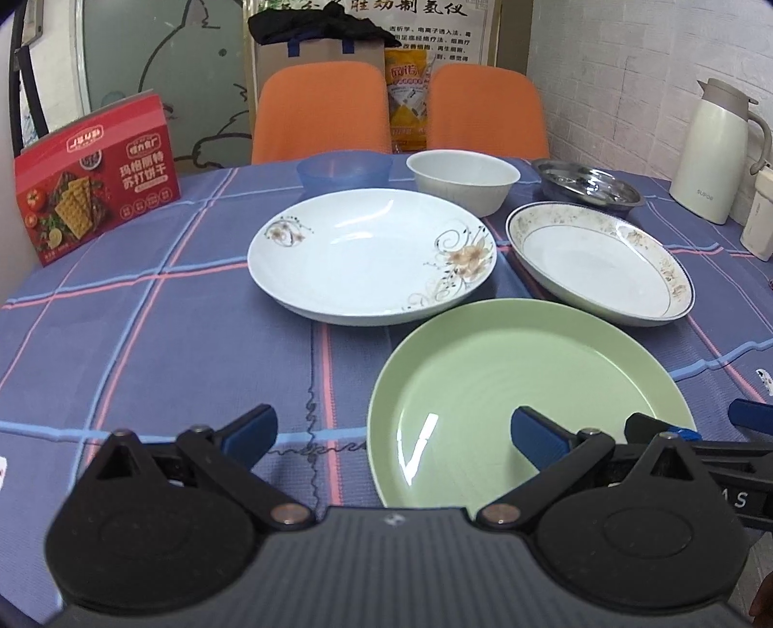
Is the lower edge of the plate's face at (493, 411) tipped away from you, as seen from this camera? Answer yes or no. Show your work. Normal (right, down, forward): [0.00, -0.73, -0.69]
Result: No
